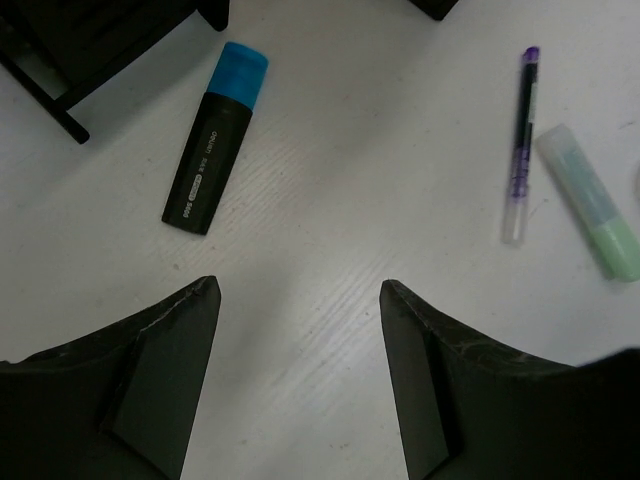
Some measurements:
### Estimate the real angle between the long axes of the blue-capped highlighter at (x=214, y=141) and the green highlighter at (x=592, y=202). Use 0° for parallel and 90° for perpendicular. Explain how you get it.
Ends: lower (x=183, y=229); upper (x=248, y=47)
Axis, upper to lower (right, down, forward): [-0.30, 0.95, -0.12]
Other ends: upper (x=550, y=130); lower (x=638, y=279)
Other axis, lower to upper: [-0.49, -0.87, 0.03]
Result: 47°

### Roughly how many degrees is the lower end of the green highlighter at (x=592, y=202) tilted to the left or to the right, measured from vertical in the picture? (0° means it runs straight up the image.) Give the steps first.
Ends: lower (x=638, y=279); upper (x=550, y=130)
Result: 31° right

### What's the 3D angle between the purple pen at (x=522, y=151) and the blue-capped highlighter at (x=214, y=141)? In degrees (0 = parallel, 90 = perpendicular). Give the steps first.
Ends: upper (x=532, y=48); lower (x=513, y=245)
Axis, lower to upper (right, down, forward): [0.16, -0.98, 0.14]
Other ends: upper (x=248, y=47); lower (x=183, y=229)
Other axis, lower to upper: [0.30, -0.95, 0.12]
Result: 8°

